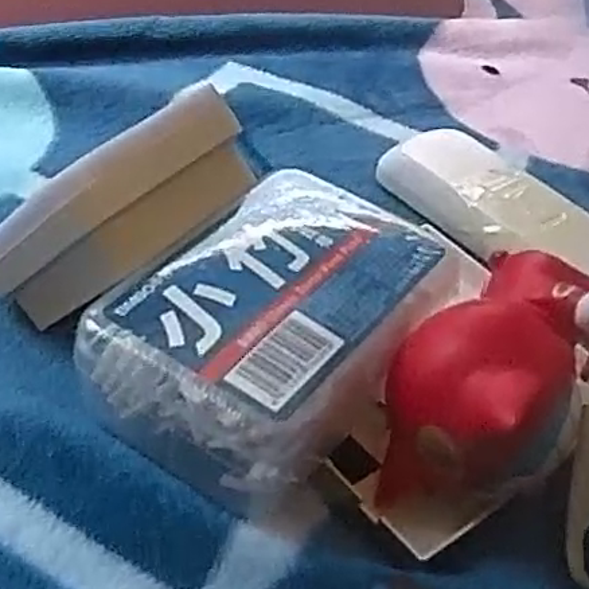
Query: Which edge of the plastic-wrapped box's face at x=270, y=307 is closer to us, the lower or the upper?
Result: Lower
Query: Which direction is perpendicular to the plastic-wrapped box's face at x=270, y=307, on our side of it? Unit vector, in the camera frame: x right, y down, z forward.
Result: (0.14, -0.72, -0.68)
